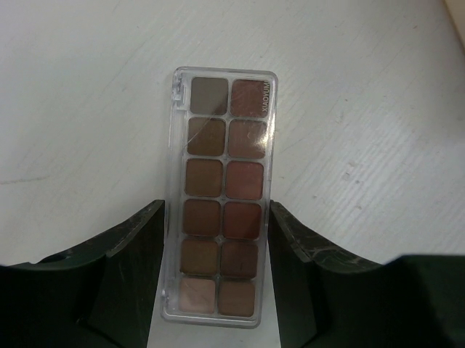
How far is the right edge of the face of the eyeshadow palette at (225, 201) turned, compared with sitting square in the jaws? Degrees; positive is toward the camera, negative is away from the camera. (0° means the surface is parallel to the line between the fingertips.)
0
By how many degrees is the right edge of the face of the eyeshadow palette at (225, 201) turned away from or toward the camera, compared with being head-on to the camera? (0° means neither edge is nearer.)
toward the camera by 1°
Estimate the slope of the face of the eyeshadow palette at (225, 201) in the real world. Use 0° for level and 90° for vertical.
3°
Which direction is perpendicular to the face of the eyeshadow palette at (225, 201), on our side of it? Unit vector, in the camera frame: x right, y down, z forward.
(0.00, 0.00, -1.00)
